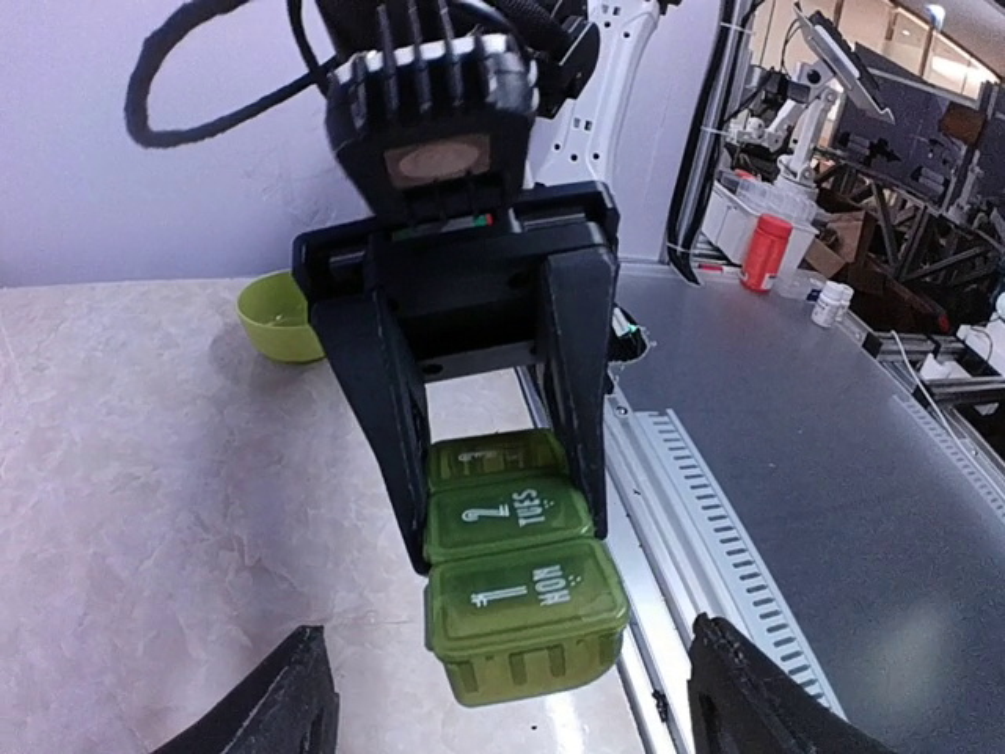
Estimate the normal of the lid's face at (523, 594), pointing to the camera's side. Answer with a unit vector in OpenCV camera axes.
(-0.12, -0.91, -0.41)
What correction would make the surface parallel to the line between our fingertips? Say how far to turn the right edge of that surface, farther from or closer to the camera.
turn it 6 degrees farther from the camera
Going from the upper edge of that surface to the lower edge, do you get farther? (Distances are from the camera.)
nope
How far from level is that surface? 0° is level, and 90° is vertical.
18 degrees
